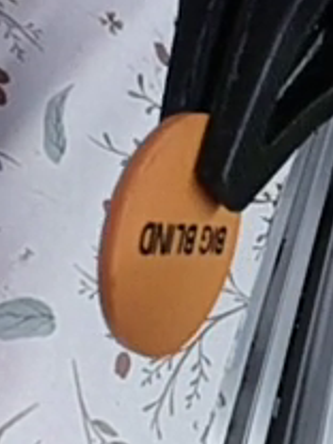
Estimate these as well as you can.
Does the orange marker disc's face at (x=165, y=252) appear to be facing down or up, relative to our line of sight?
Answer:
down
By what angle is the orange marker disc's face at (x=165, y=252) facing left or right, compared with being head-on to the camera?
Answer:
55 degrees right
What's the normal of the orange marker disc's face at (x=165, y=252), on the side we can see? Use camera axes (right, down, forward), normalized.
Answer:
(0.80, 0.19, -0.57)
